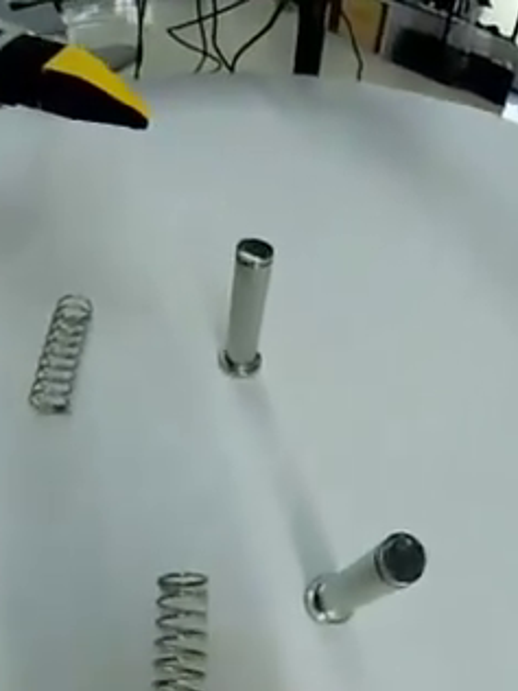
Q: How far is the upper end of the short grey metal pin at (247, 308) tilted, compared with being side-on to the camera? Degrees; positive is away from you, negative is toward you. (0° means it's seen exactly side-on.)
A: -47
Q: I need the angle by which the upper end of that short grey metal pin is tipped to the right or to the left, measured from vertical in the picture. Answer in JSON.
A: {"direction": "right", "degrees": 8}
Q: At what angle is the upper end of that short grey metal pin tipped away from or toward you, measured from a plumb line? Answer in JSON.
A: {"direction": "toward", "degrees": 1}
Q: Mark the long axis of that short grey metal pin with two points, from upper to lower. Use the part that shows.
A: (256, 239) and (237, 377)
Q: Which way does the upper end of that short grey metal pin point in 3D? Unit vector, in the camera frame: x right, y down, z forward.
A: (0.13, -0.64, -0.76)
